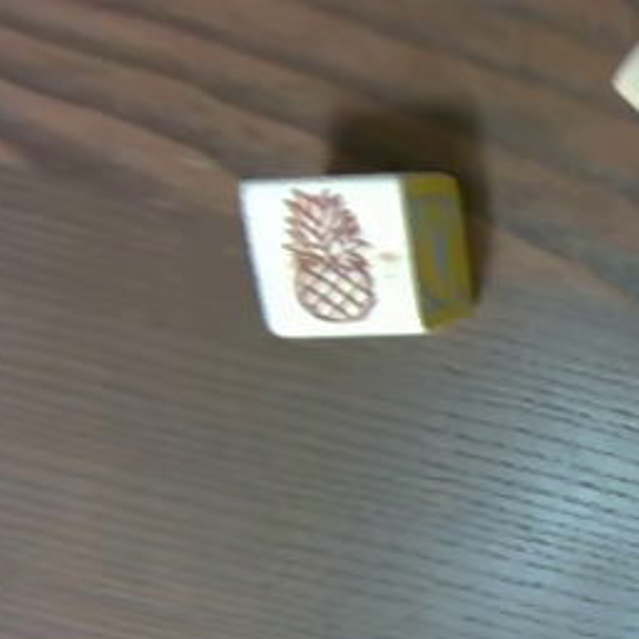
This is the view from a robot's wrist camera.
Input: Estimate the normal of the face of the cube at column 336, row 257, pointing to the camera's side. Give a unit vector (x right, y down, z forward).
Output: (-0.48, 0.19, -0.86)
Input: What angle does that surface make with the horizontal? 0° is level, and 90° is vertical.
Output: 1 degree
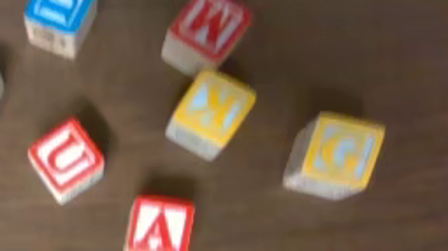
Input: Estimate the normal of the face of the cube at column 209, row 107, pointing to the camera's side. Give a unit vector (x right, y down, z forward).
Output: (0.17, -0.24, -0.96)
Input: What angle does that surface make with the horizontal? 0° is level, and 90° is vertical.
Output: 3 degrees
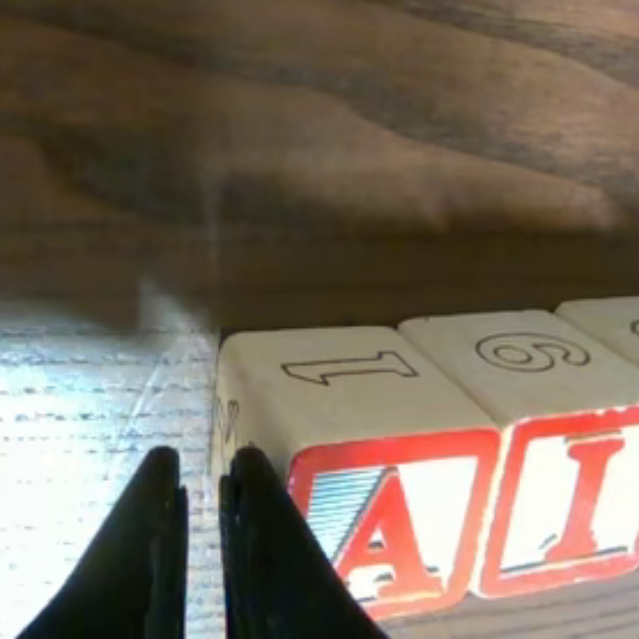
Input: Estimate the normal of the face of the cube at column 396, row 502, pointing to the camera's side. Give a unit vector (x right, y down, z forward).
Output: (0.40, 0.37, -0.84)
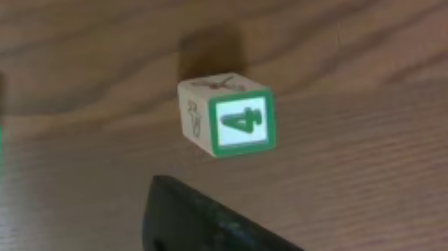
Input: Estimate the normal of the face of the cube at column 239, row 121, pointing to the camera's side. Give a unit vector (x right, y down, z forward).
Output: (0.45, 0.30, -0.84)
